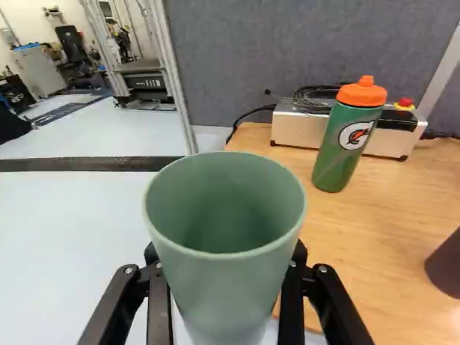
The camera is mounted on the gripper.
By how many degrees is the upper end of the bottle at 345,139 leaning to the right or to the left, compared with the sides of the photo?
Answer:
21° to the right.
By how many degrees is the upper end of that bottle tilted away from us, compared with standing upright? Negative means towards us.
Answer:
0
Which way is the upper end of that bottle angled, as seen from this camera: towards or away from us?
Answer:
Towards us.
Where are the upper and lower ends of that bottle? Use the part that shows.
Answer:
368,75 and 325,191
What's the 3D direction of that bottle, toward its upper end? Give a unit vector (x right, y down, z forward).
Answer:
[-0.08, -0.79, -0.61]
